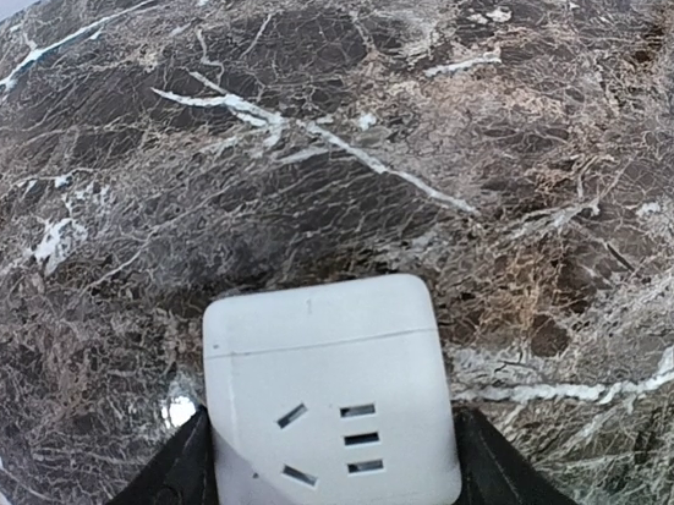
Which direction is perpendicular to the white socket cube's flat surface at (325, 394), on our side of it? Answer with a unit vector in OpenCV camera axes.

(-0.06, -0.33, -0.94)

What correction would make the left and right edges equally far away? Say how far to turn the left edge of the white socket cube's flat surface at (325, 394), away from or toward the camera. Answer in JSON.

{"turn": "toward", "degrees": 5}

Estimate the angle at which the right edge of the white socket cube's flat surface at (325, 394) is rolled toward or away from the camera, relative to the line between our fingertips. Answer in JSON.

{"direction": "toward", "degrees": 3}

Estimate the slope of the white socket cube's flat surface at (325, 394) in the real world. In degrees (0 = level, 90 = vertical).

1 deg

